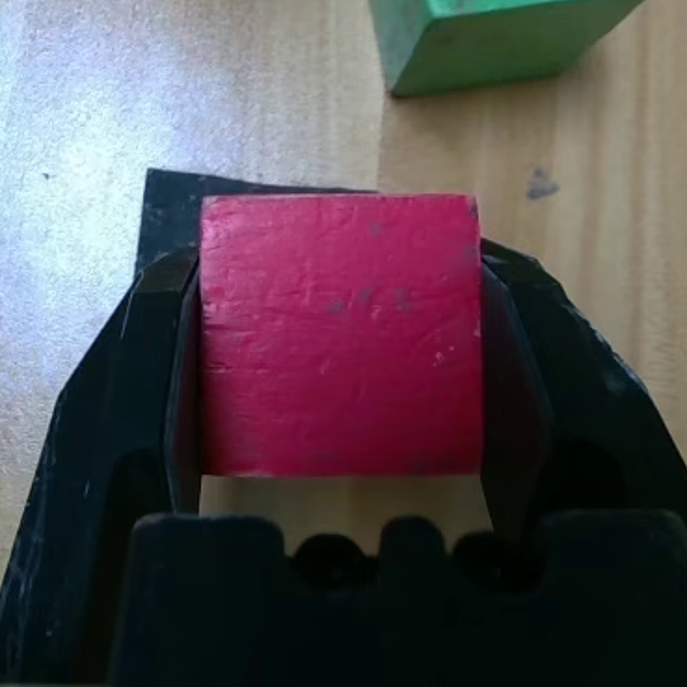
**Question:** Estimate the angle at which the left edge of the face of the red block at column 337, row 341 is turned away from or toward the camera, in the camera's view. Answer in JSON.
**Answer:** {"direction": "toward", "degrees": 4}

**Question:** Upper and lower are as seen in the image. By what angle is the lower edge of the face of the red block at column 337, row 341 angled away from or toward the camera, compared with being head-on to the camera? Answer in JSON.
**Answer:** {"direction": "toward", "degrees": 1}

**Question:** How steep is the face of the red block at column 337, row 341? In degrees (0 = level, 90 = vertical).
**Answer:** 4 deg.

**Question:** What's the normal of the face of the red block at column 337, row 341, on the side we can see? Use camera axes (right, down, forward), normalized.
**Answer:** x=0.07, y=-0.01, z=-1.00

